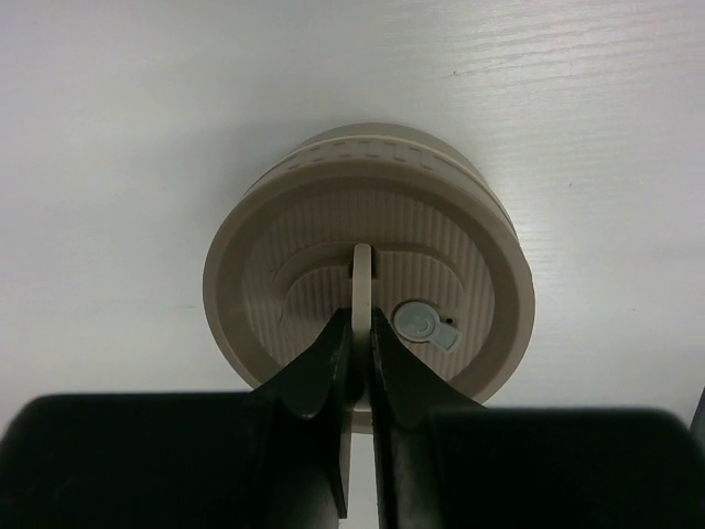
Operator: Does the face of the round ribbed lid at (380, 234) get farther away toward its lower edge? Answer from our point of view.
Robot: yes
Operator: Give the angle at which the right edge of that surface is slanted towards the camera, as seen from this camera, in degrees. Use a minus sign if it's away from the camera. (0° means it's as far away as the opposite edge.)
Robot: 1
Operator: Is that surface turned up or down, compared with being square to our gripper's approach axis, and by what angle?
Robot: 20 degrees up
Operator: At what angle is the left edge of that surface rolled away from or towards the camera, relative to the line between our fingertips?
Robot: 3 degrees away from the camera
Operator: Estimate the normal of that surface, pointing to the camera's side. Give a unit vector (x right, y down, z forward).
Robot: (-0.07, 0.49, -0.87)
